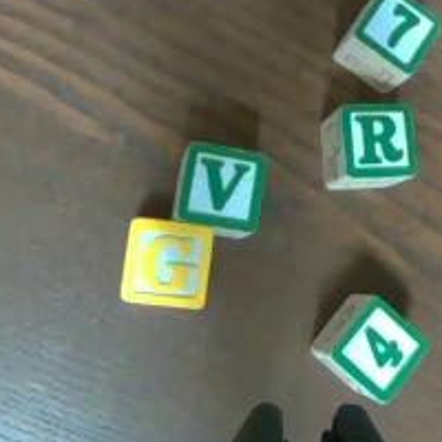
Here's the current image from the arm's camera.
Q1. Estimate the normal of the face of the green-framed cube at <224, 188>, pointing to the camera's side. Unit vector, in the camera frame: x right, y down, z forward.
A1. (0.12, -0.09, -0.99)

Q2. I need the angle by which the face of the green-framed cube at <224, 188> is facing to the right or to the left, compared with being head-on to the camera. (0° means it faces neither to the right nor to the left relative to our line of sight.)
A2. Right by 7 degrees

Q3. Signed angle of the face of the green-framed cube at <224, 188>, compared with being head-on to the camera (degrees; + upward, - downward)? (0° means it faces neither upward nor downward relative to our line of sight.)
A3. 8

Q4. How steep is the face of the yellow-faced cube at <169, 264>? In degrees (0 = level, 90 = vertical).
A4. 1 degree

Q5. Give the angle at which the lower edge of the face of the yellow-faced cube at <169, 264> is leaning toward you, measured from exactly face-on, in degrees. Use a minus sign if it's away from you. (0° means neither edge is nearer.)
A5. 1

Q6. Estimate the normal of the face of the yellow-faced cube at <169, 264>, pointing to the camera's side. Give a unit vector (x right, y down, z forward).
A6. (0.13, -0.08, -0.99)

